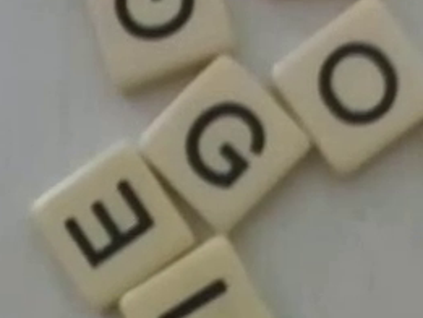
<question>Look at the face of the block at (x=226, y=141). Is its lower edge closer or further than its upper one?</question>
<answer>Closer</answer>
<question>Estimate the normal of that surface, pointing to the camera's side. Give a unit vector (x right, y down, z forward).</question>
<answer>(-0.07, -0.21, -0.98)</answer>
